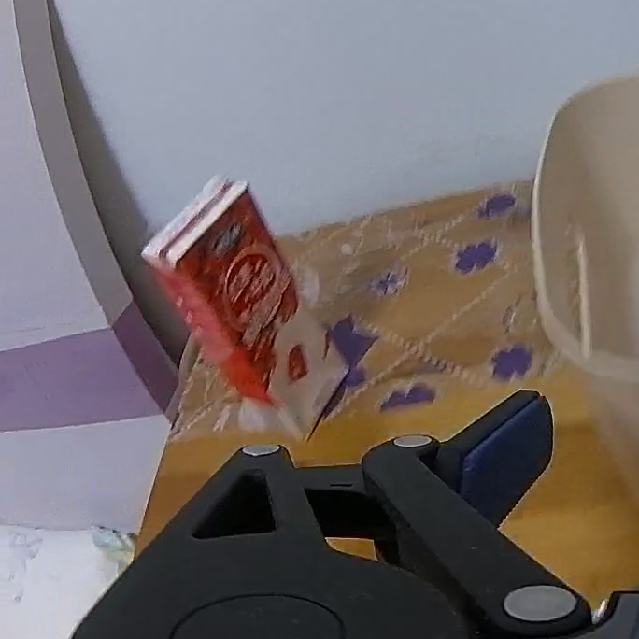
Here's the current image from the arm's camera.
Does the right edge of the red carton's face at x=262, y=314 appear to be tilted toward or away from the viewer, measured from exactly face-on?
away
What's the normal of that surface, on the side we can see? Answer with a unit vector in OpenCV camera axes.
[0.72, 0.09, -0.69]
